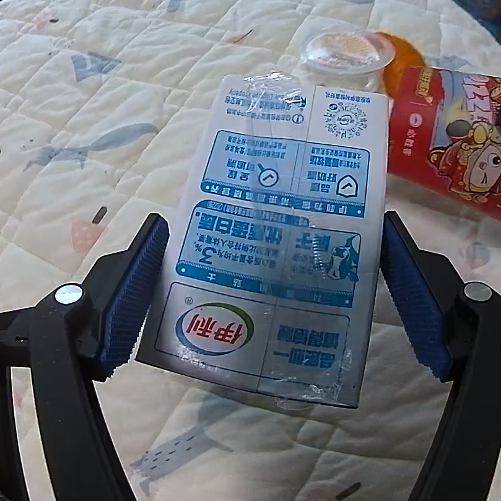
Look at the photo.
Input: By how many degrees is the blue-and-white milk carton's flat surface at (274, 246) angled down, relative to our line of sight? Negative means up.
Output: -14
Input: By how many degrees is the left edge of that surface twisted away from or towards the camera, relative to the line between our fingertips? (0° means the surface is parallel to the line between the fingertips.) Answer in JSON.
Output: {"direction": "away", "degrees": 3}
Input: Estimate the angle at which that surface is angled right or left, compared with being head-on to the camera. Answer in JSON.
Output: {"direction": "left", "degrees": 1}
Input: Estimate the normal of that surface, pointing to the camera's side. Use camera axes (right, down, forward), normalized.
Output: x=-0.08, y=-0.24, z=-0.97
